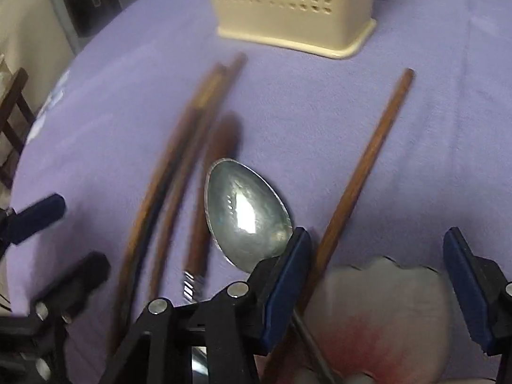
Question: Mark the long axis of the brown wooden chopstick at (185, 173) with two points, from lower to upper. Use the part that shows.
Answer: (150, 300) and (242, 53)

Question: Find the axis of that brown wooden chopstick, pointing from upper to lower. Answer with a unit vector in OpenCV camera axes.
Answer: [-0.25, 0.90, -0.37]

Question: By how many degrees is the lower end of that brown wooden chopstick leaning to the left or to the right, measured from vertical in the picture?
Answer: 20 degrees to the left

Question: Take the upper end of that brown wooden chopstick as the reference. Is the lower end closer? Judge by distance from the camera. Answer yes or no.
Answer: yes

